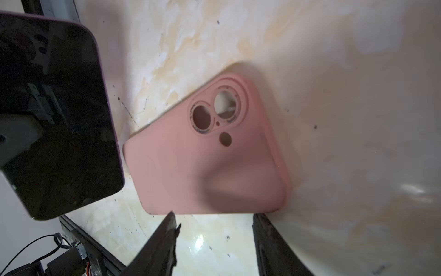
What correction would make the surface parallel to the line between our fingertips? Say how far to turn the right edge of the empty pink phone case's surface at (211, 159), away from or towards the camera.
turn it away from the camera by 33 deg
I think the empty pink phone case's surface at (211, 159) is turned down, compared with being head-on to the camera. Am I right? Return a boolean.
true
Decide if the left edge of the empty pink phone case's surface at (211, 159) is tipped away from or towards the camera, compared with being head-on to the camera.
away
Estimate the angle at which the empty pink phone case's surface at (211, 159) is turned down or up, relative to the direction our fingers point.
up by 11 deg
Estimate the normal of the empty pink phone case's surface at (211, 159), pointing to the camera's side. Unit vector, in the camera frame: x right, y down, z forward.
[-0.51, 0.26, -0.82]
